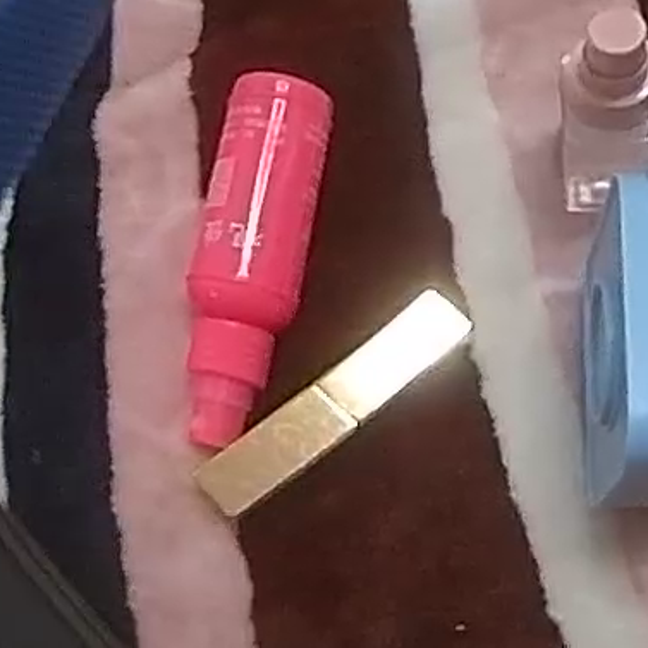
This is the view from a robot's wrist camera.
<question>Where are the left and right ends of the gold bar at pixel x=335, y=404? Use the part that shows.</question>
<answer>x=204, y=492 and x=462, y=309</answer>
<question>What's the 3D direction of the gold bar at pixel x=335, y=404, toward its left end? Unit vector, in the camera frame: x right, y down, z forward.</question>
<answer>x=-0.78, y=0.62, z=-0.11</answer>
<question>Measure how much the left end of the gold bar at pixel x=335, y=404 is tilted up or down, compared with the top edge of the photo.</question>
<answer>Down by 35°</answer>
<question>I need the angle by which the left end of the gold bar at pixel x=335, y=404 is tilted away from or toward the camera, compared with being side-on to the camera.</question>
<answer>Toward by 4°</answer>
